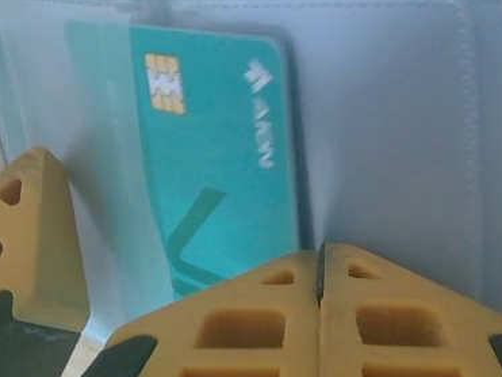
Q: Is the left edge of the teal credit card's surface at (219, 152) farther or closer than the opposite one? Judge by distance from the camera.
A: Farther.
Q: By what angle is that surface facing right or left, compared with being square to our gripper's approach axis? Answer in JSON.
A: {"direction": "left", "degrees": 29}
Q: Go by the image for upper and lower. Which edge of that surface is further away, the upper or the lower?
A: The lower edge.
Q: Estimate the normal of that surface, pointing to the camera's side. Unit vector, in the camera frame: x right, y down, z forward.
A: [-0.58, 0.45, -0.67]
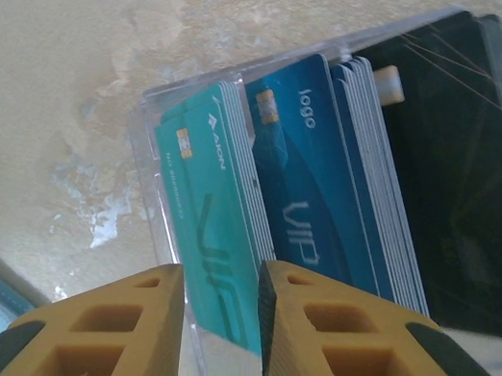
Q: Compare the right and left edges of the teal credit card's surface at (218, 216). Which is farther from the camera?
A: The left edge.
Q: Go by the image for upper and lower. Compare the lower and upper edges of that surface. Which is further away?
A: The lower edge.
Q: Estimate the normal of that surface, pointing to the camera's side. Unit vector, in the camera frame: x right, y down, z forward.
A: [-0.76, 0.20, -0.62]
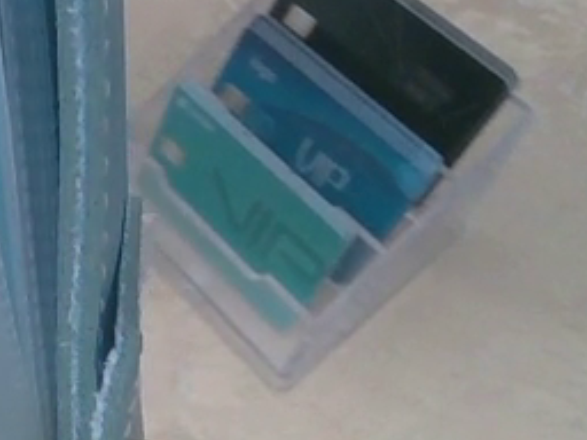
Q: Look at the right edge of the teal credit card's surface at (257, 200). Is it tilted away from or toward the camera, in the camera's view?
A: Toward.
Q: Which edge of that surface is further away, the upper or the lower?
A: The lower edge.
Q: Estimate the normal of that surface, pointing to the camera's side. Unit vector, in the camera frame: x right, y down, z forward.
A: [-0.58, 0.30, -0.76]
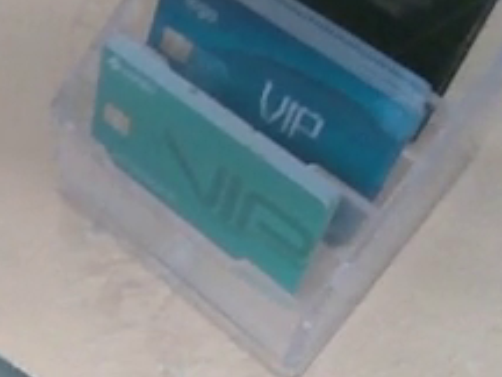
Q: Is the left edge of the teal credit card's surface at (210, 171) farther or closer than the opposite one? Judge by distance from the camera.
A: Farther.
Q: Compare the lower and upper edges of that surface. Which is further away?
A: The lower edge.
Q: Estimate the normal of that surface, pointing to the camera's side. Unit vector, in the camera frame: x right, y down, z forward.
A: [-0.59, 0.50, -0.63]
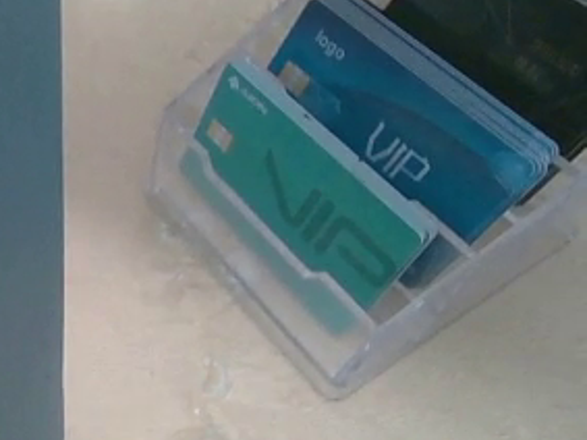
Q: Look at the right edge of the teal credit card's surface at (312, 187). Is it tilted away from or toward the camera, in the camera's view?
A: Toward.
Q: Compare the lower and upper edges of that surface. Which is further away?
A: The lower edge.
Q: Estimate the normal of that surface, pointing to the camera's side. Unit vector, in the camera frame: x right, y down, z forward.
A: [-0.64, 0.29, -0.71]
